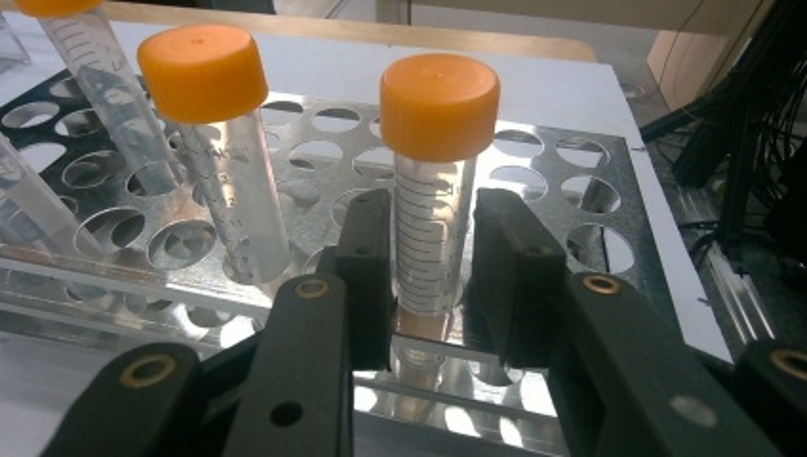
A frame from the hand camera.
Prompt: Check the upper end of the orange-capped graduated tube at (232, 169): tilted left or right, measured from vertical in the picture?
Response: left

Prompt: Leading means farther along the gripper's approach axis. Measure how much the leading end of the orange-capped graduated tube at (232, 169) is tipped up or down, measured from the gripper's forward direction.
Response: down by 61 deg

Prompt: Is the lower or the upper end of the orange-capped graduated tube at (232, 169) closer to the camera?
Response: upper

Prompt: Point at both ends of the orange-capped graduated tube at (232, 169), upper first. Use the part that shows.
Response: (189, 26) and (271, 294)

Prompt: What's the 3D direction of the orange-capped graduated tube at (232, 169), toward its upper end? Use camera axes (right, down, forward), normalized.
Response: (0.06, -0.69, -0.72)

